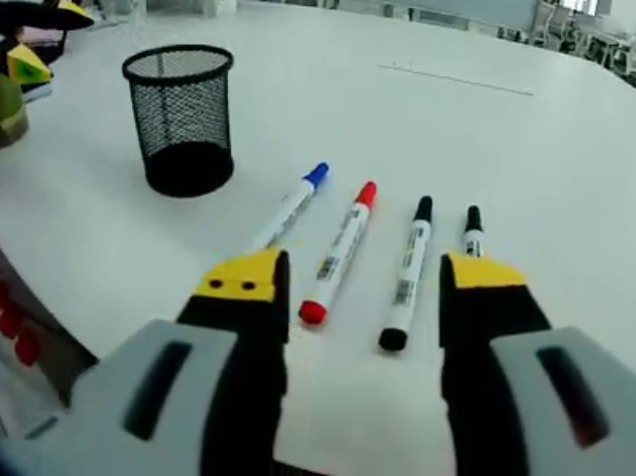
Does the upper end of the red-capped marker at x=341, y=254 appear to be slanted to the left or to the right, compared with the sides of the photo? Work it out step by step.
Ends: upper x=373, y=182; lower x=308, y=323
Result: right
